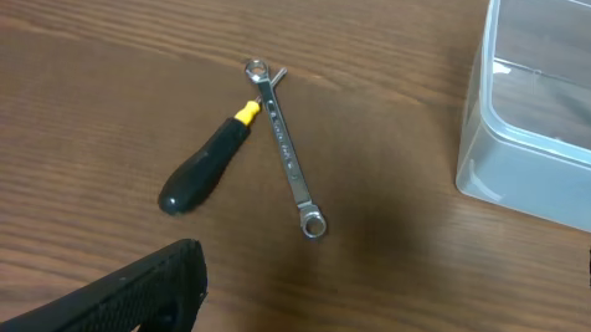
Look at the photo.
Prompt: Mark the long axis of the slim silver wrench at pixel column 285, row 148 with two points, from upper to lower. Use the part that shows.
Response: column 255, row 59 and column 316, row 237

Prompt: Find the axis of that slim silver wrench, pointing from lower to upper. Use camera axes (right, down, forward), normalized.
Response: [-0.29, -0.81, 0.50]

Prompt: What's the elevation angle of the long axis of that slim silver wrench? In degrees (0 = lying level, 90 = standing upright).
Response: 1 degree

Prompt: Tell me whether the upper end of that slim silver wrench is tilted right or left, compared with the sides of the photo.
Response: Left

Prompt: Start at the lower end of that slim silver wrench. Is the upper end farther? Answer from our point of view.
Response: Yep

